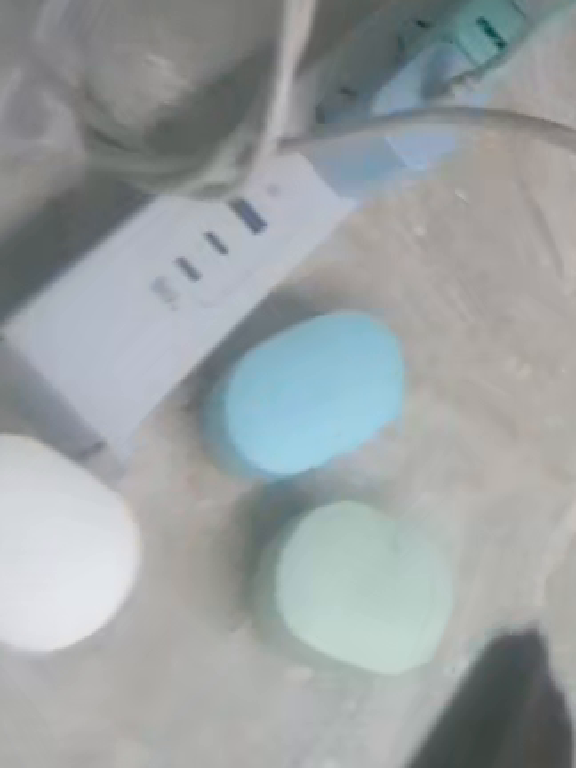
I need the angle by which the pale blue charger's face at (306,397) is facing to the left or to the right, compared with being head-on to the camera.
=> right by 22°
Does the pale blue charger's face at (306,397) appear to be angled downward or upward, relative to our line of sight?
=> up
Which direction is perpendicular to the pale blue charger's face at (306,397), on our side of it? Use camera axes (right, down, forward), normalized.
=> x=0.36, y=-0.15, z=-0.92
